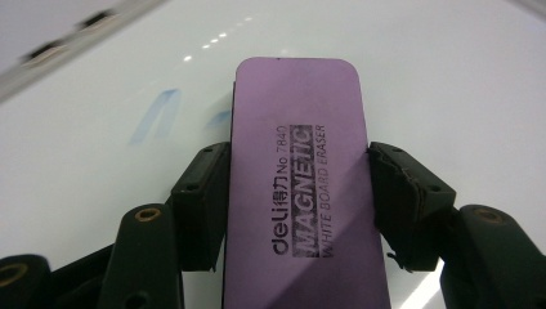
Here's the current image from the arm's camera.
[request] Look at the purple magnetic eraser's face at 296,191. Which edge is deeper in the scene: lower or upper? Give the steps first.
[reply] Normal (right, down, forward): x=0.03, y=-0.39, z=-0.92
Result: upper
